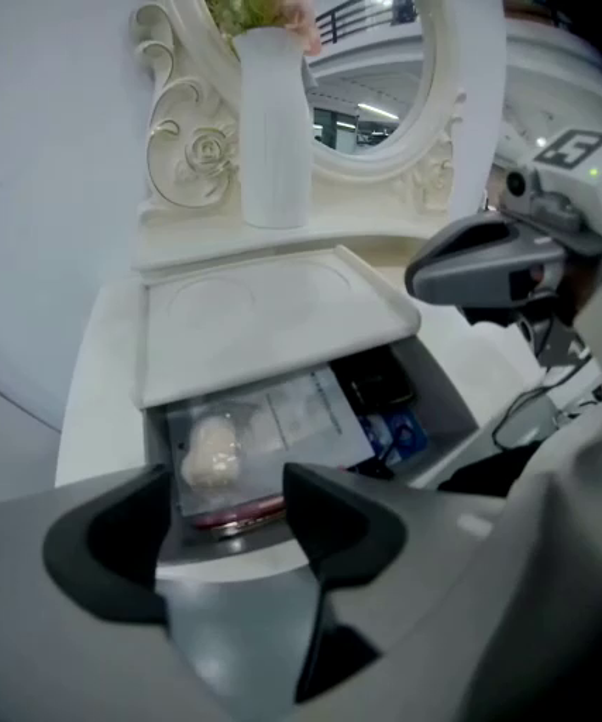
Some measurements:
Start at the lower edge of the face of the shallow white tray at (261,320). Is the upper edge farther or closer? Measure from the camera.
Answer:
farther
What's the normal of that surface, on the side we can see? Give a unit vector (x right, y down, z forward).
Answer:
[0.18, -0.58, -0.79]
